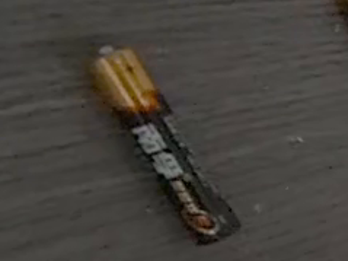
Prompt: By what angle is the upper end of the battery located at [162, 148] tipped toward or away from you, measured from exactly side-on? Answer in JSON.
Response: {"direction": "toward", "degrees": 4}

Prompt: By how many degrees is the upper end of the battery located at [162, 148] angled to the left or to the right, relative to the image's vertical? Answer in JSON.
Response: {"direction": "left", "degrees": 31}

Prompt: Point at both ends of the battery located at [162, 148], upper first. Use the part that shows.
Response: [102, 47] and [218, 240]

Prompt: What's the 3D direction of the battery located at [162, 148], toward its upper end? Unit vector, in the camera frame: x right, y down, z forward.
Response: (-0.43, -0.90, -0.07)

